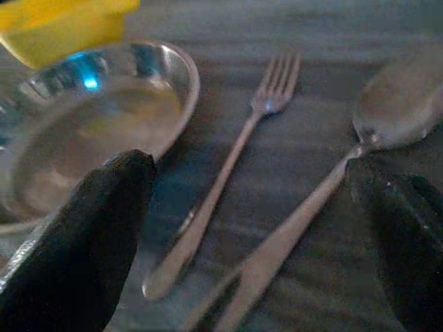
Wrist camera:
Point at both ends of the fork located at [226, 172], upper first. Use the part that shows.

[294, 51] and [152, 301]

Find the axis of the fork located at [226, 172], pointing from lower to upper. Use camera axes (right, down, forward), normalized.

(0.45, -0.78, 0.44)

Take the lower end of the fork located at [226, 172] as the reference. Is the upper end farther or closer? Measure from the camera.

Farther

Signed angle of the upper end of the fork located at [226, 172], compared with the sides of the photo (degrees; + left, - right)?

-30

